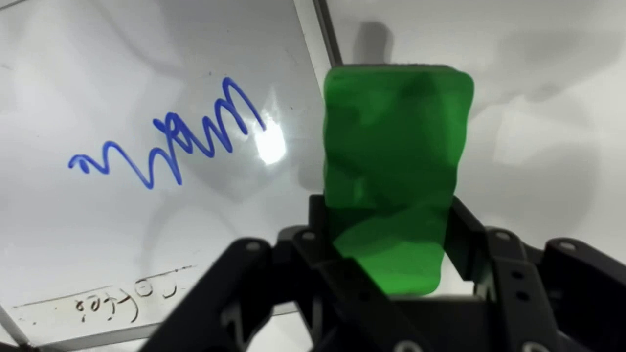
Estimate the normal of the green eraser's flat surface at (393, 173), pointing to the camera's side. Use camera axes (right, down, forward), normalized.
[-0.04, 0.36, -0.93]
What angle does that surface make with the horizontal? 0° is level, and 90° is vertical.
3°.
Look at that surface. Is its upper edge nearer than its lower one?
Yes.
